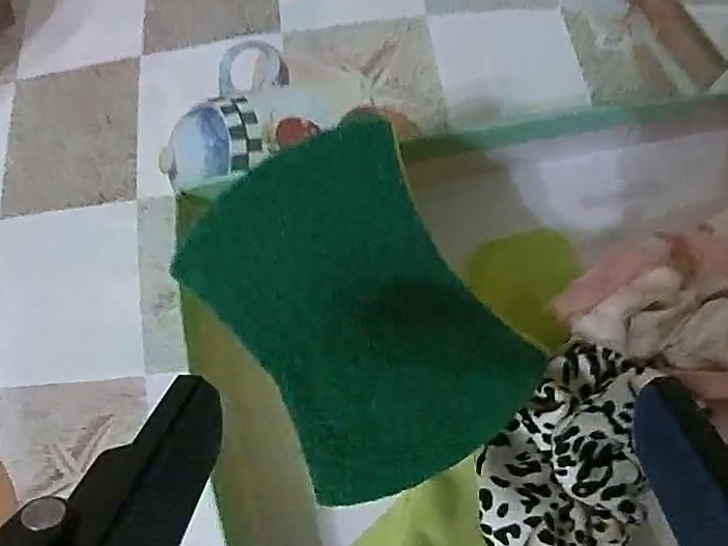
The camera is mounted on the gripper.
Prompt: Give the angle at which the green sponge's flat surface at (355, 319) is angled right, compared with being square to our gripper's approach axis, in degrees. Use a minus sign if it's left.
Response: -3

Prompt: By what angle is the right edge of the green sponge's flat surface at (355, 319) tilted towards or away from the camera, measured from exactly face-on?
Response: 8 degrees towards

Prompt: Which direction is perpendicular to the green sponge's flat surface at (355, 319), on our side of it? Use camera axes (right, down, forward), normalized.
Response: x=-0.12, y=0.01, z=-0.99

